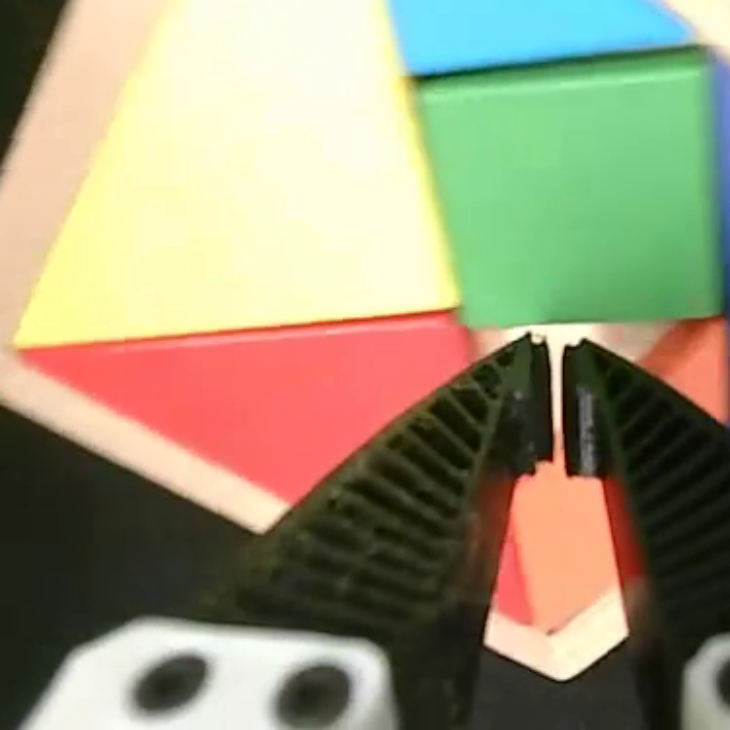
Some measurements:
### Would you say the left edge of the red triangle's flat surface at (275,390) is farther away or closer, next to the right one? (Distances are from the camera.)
Farther away.

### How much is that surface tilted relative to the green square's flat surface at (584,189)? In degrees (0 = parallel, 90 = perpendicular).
2°.

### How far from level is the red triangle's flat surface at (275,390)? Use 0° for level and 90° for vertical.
2°.

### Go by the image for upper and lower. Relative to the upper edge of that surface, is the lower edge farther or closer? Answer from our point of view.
Farther.

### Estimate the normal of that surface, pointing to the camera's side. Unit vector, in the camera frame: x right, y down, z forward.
(-0.29, 0.61, -0.74)

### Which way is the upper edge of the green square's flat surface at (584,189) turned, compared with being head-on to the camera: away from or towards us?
Towards us.

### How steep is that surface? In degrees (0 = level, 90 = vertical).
1°.

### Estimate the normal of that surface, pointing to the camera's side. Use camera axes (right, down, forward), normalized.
(-0.28, 0.59, -0.76)

